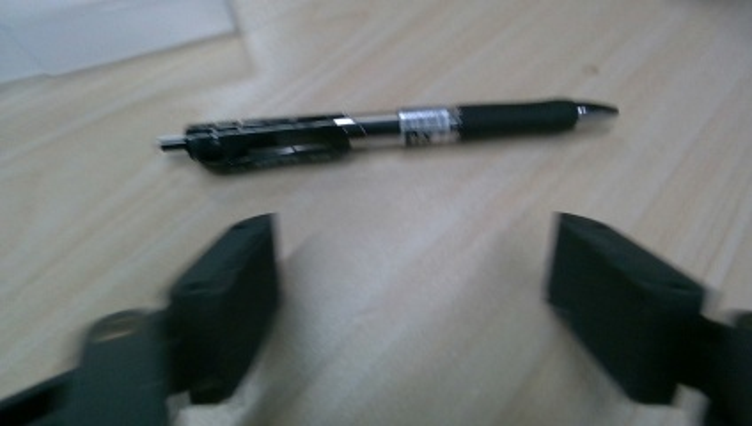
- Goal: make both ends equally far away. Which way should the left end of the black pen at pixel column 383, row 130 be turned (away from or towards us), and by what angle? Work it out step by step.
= Ends: left column 160, row 153; right column 616, row 108
Axis, right to left (right, down, forward): (-0.99, 0.11, -0.04)
Result: Turn it away from us by 6 degrees.
